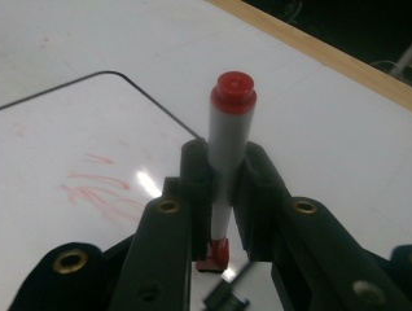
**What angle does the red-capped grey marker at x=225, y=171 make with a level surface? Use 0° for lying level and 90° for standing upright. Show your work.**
Ends: upper x=234, y=71; lower x=215, y=273
Axis, lower to upper (right, down, forward): (0.02, -0.75, -0.66)
Up: (0.16, -0.66, -0.74)
Result: 79 degrees

